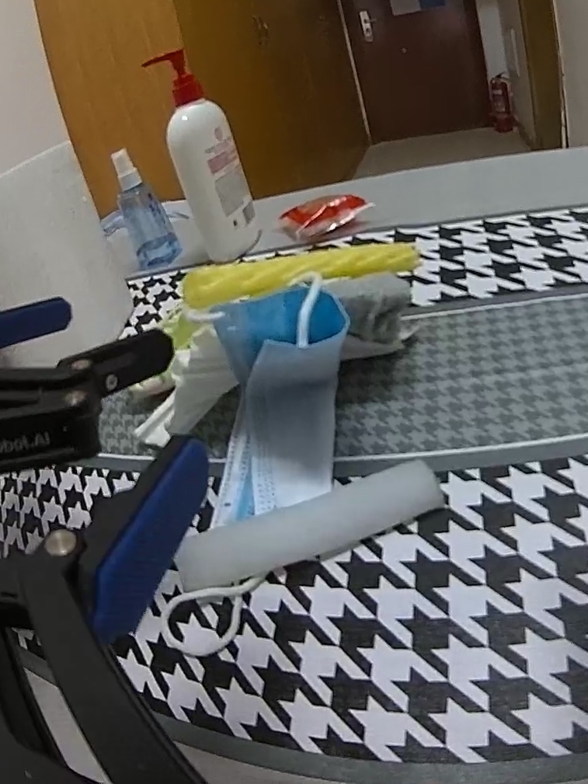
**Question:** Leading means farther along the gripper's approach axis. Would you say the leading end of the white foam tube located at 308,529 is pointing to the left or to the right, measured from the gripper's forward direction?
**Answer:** Right.

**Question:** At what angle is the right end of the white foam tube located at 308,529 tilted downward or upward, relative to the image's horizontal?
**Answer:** 19° up.

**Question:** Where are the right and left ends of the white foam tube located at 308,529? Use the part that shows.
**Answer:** 436,479 and 177,569

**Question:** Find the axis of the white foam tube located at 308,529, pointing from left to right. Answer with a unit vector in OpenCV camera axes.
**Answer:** [0.94, -0.35, -0.06]

